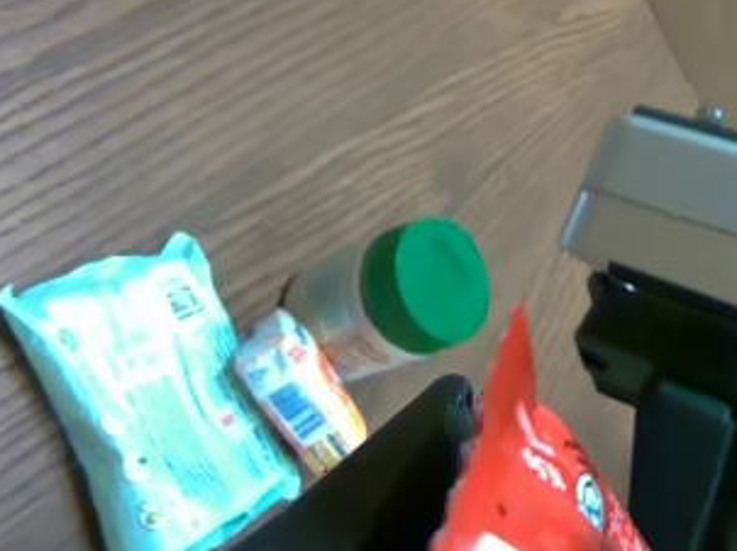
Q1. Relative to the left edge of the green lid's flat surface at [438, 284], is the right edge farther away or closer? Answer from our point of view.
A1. farther away

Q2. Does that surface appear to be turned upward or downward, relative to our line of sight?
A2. up

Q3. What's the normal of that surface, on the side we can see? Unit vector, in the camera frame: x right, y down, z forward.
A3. [0.64, -0.27, -0.71]

